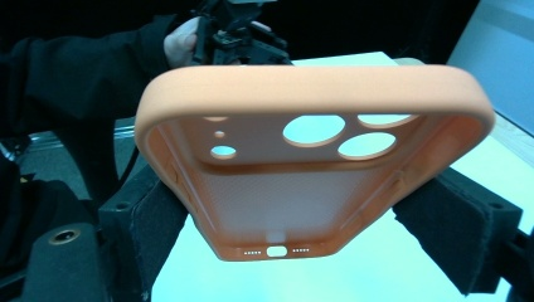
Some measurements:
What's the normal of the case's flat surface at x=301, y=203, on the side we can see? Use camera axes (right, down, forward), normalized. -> x=0.04, y=0.84, z=-0.54
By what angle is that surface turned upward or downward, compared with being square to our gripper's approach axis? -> down by 39°
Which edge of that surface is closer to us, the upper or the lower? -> upper
